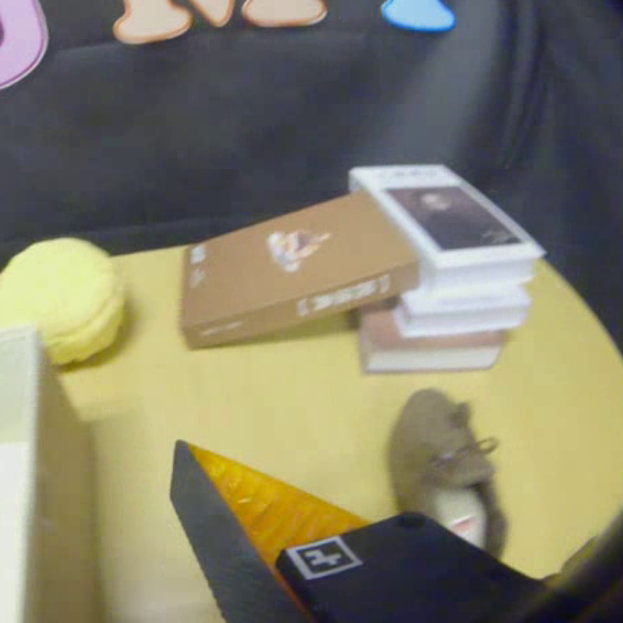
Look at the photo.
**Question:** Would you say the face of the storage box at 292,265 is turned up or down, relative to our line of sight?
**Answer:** Up.

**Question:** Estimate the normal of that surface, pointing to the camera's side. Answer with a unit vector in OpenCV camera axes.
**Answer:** (-0.18, -0.69, -0.70)

